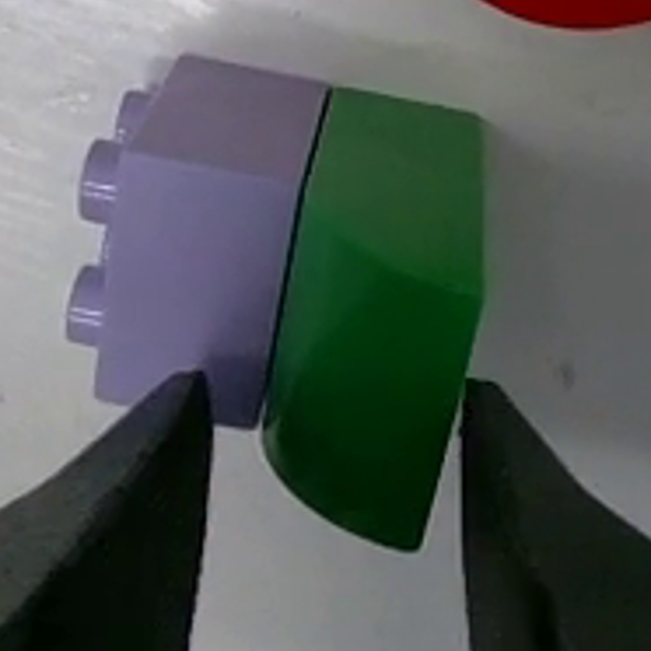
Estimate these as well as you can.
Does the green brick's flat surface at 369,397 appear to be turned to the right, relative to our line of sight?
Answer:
No
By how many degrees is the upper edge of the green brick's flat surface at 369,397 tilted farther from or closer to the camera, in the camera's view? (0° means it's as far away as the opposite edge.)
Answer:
Closer to the camera by 28 degrees
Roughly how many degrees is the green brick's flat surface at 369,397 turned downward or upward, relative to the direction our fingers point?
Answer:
Upward by 29 degrees
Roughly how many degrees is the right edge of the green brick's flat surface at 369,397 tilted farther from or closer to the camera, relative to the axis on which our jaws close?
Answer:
Closer to the camera by 8 degrees
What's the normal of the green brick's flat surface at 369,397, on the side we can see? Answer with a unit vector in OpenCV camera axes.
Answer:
(-0.20, 0.41, -0.89)
